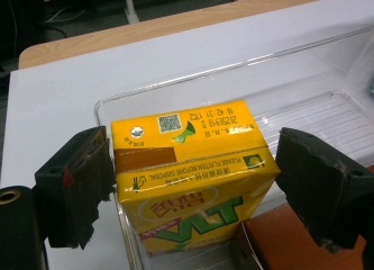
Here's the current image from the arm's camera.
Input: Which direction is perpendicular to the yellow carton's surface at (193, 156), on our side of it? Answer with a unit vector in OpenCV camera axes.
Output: [0.03, -0.53, -0.84]
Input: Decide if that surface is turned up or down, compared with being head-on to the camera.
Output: Up.
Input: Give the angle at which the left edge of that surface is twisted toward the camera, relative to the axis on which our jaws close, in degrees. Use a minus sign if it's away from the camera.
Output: -1
